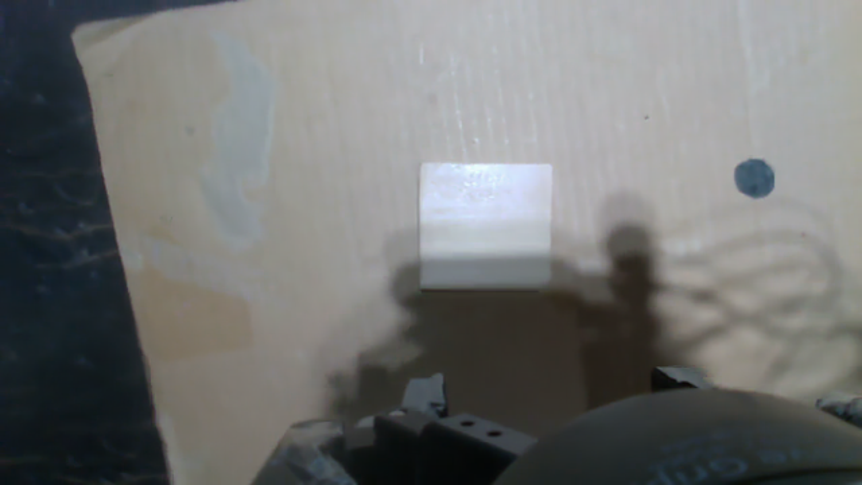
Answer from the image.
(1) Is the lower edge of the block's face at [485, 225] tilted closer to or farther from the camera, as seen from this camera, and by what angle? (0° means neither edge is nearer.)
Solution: farther from the camera by 4 deg
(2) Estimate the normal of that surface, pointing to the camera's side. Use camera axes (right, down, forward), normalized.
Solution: [-0.01, 0.09, -1.00]
